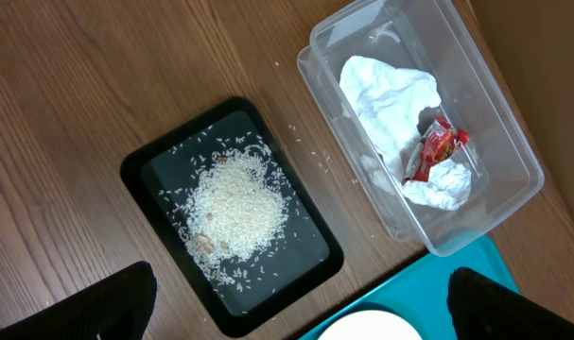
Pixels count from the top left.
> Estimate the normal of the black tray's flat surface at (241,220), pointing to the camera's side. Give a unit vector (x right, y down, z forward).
[0.12, -0.02, -0.99]
